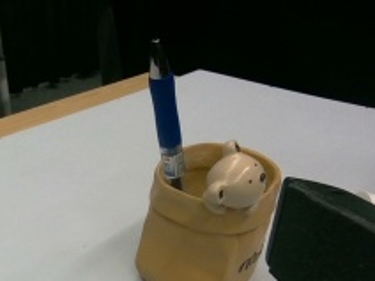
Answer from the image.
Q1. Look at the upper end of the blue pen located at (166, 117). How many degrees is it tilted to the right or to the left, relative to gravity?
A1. 13 deg left

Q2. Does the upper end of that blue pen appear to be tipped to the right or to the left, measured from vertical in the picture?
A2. left

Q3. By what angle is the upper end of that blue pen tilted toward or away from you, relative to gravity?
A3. 9 deg toward

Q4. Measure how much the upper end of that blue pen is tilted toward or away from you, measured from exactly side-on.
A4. 31 deg toward

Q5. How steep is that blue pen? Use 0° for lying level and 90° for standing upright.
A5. 74 deg

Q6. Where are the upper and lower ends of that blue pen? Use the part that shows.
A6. (155, 39) and (177, 190)

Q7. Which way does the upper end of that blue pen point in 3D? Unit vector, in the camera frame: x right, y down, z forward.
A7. [-0.11, -0.83, -0.55]

